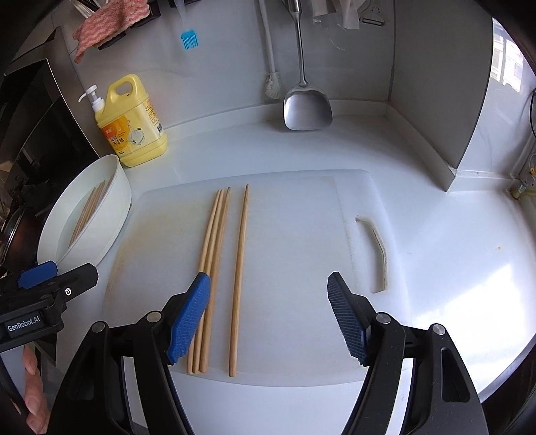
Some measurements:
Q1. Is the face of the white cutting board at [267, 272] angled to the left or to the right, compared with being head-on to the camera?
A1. Left

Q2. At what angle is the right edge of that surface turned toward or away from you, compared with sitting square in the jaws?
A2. Toward by 8°

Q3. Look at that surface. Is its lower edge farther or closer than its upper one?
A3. Closer

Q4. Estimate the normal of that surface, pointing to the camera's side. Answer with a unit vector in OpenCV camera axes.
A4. x=-0.14, y=-0.59, z=-0.79

